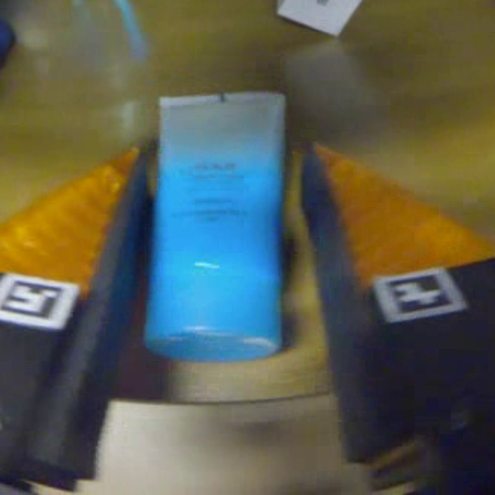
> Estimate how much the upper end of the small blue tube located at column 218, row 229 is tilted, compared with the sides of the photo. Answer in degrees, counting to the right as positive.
2
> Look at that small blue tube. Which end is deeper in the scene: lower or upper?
upper
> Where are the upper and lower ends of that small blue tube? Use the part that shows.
column 222, row 92 and column 214, row 361
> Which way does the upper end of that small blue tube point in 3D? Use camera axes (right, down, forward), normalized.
[-0.02, -0.92, 0.39]
